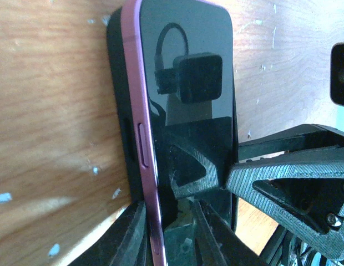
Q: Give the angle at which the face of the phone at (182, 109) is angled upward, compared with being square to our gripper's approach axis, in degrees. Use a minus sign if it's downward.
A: 14
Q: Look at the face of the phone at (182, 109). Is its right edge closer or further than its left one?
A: Further
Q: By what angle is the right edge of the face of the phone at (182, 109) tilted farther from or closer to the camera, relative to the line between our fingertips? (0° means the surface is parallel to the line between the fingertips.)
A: Farther by 43°
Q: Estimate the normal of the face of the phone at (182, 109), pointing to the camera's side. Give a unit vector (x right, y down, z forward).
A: [0.69, 0.13, -0.71]
